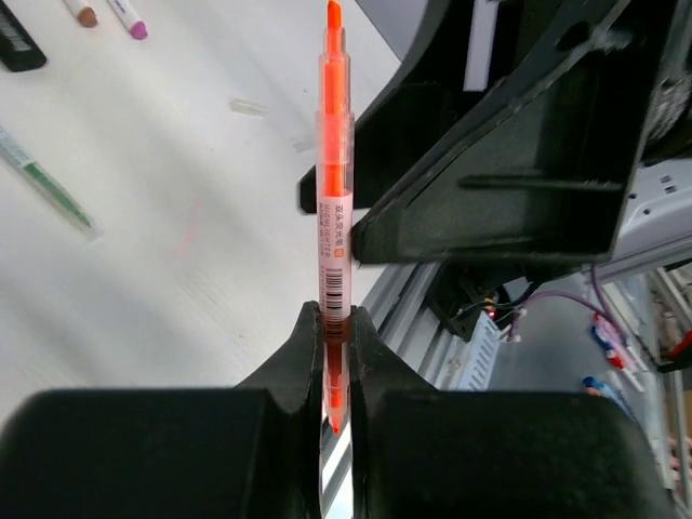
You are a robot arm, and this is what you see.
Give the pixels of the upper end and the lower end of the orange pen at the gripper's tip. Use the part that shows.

334,0 and 336,431

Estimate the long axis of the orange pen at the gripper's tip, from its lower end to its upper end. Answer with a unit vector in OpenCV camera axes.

(0.01, -0.92, -0.39)

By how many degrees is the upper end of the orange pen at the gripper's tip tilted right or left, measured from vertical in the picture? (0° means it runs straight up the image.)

0°

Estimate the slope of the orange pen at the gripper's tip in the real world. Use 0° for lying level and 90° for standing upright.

38°

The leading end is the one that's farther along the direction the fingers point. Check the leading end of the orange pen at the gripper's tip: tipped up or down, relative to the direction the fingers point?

Up

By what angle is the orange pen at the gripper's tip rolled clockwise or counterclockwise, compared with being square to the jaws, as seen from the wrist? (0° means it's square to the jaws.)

0°

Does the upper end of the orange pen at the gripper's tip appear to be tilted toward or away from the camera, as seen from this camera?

Toward

